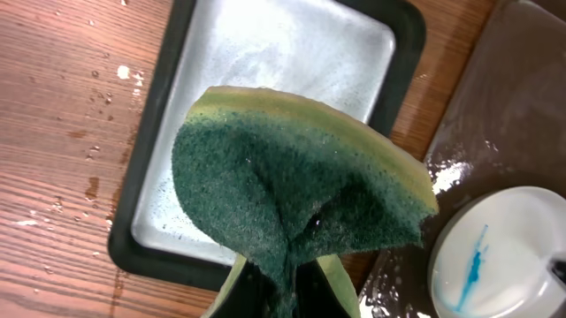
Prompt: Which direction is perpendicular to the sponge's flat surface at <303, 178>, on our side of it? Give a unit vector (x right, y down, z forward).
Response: x=-0.05, y=0.22, z=-0.97

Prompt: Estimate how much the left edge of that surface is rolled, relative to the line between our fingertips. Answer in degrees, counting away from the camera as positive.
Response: 3

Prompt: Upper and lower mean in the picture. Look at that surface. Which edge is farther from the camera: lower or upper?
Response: lower

